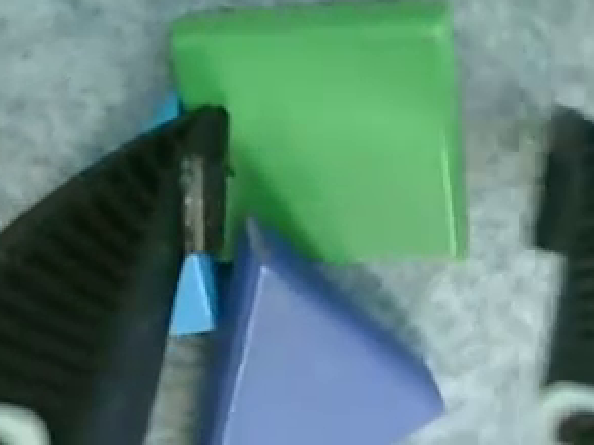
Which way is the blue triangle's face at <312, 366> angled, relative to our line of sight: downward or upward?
Down.
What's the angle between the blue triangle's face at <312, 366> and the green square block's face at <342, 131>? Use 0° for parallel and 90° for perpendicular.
8 deg.
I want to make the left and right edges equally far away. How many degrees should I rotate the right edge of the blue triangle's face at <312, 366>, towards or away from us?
Turn it 5 deg towards us.
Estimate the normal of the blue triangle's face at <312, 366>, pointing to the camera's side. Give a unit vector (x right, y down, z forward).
[0.05, 0.61, -0.79]
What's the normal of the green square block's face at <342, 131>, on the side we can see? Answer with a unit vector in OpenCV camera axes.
[-0.08, 0.62, -0.78]
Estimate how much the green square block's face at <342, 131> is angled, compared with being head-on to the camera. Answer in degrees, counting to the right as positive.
-3
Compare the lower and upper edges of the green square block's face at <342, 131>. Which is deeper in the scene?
Lower.
